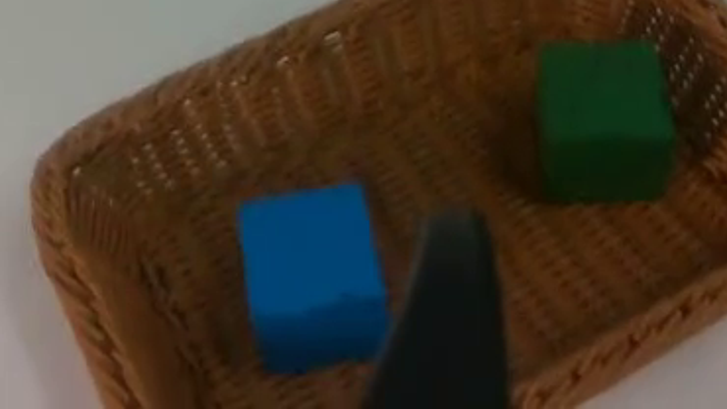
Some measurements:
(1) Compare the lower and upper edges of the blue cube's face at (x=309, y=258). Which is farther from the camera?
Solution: The upper edge
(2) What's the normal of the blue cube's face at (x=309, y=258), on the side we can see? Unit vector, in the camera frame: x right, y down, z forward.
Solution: (-0.06, -0.50, -0.86)
